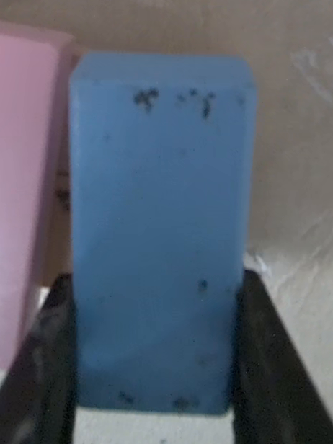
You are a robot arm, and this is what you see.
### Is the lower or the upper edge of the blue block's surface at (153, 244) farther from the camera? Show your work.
Normal (right, down, forward): x=0.01, y=0.54, z=-0.84
Result: Lower.

